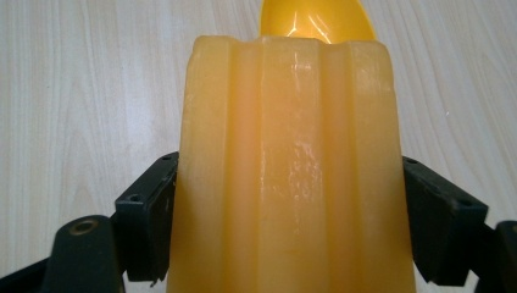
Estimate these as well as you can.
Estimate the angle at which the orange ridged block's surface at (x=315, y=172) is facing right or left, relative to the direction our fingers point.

right by 4°

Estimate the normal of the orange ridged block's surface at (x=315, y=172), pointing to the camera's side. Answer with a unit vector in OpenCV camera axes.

x=0.06, y=-0.19, z=-0.98

